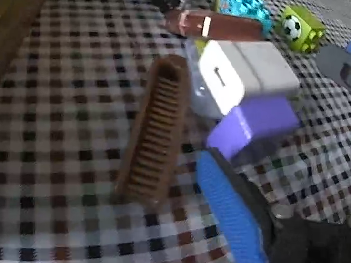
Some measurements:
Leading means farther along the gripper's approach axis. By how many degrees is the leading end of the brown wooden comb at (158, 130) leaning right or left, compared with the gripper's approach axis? right by 21°
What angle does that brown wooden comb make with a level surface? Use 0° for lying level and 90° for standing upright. 3°
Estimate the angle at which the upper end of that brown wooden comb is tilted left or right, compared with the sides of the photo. right by 12°
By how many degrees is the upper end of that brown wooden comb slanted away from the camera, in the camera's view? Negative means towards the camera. 38
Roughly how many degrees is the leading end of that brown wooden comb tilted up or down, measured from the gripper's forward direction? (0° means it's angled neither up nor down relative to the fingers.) up by 30°
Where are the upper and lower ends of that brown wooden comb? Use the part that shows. (173, 54) and (140, 205)
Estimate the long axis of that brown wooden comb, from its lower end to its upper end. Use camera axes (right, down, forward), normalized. (0.13, -0.80, 0.58)
